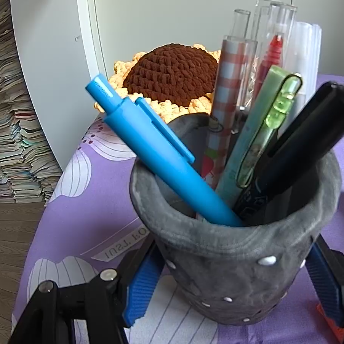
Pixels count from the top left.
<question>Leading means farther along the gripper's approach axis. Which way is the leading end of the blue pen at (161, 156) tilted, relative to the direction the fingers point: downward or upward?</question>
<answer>Downward</answer>
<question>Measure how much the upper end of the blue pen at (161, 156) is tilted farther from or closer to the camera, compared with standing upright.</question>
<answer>Farther from the camera by 7 degrees</answer>
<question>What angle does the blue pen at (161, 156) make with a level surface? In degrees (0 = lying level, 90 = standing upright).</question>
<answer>62 degrees</answer>
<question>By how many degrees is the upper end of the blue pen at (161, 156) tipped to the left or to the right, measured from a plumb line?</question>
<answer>To the left by 28 degrees</answer>
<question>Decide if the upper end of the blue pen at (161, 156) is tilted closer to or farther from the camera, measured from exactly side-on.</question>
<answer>Closer to the camera</answer>
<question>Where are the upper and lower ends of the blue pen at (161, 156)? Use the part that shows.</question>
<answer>(93, 78) and (235, 230)</answer>
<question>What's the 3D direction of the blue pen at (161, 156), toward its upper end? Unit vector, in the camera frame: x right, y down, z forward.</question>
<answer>(-0.62, -0.63, -0.47)</answer>
